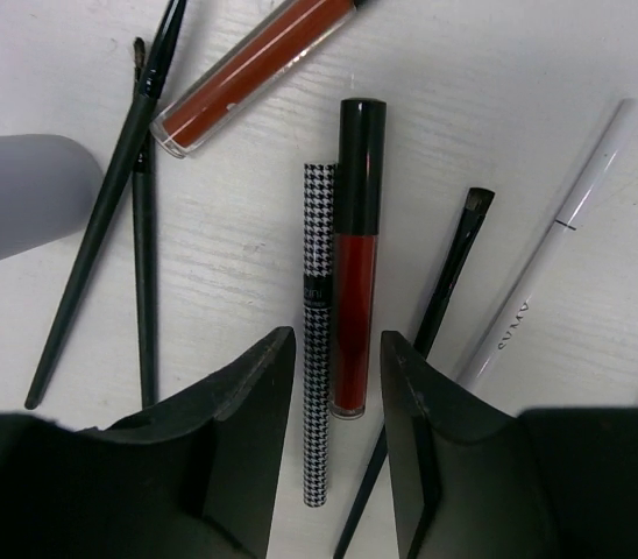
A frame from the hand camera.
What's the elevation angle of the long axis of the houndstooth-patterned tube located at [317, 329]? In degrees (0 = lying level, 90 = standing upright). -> 2 deg
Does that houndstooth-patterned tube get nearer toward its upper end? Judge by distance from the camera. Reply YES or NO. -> YES
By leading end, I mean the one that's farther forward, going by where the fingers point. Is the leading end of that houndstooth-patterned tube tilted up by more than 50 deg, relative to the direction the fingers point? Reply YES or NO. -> YES
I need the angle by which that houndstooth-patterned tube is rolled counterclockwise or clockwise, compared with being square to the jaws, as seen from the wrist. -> Clockwise by 3 deg
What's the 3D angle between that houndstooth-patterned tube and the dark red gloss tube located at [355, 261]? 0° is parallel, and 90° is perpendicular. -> 1 deg
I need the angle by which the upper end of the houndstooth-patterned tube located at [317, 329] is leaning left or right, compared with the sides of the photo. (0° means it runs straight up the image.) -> Right by 1 deg
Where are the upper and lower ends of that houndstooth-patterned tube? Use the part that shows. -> [320, 164] and [314, 506]
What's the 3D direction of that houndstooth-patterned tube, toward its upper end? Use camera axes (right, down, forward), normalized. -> (0.02, -0.93, -0.35)
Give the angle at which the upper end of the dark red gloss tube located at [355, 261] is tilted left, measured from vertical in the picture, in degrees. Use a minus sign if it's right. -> -3
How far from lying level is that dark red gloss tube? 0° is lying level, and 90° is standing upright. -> 2 deg
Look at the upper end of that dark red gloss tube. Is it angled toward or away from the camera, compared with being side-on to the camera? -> Toward the camera
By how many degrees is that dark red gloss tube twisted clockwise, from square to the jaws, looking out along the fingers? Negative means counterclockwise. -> 3
